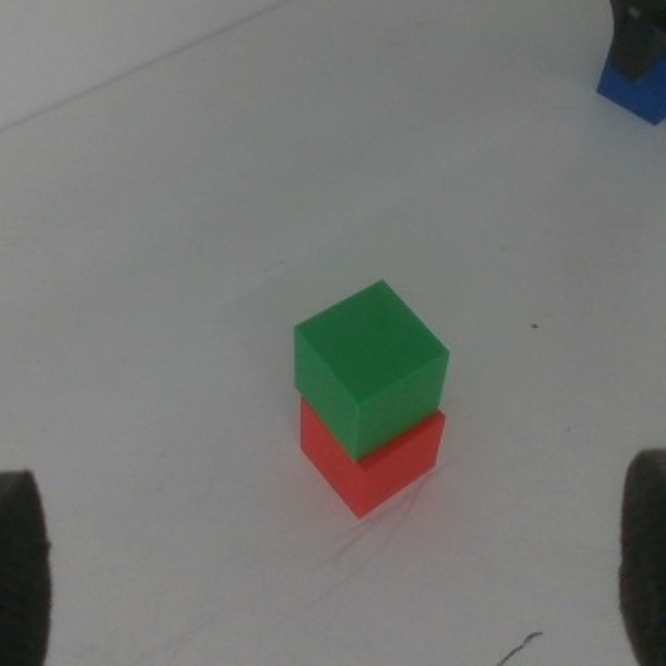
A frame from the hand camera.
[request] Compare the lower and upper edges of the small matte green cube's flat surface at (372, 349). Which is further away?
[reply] The upper edge.
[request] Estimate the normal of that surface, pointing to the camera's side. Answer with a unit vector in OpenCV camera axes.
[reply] x=-0.01, y=-0.55, z=-0.84
